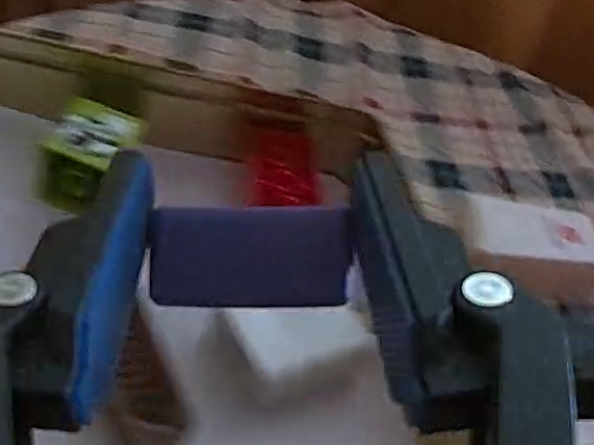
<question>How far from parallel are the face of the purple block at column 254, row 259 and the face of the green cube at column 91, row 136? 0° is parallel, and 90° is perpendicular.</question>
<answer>46 degrees</answer>
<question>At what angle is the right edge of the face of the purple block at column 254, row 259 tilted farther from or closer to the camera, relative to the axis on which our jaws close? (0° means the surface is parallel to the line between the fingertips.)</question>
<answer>2 degrees closer</answer>
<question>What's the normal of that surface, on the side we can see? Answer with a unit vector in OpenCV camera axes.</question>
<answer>[0.06, -0.01, -1.00]</answer>
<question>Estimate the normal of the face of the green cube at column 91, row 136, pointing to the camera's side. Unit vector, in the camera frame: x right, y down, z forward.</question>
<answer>[0.32, -0.67, -0.67]</answer>
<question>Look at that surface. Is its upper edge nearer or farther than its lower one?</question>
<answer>farther</answer>
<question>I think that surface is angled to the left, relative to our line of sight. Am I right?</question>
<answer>no</answer>
